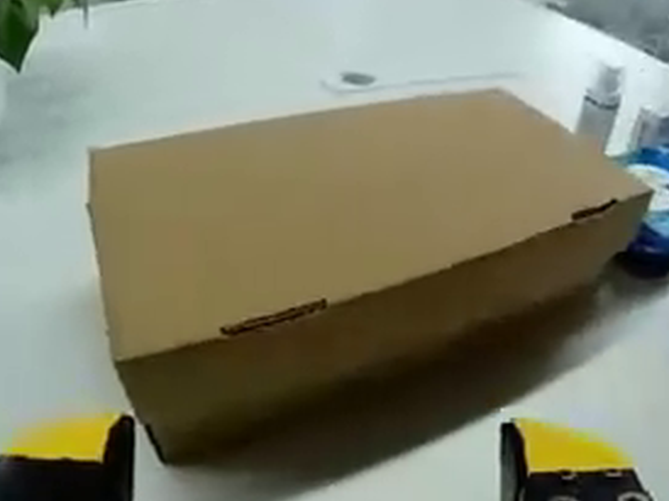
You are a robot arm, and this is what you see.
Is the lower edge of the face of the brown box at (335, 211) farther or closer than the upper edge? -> closer
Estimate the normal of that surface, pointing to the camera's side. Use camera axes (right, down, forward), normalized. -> [0.05, -0.76, -0.65]
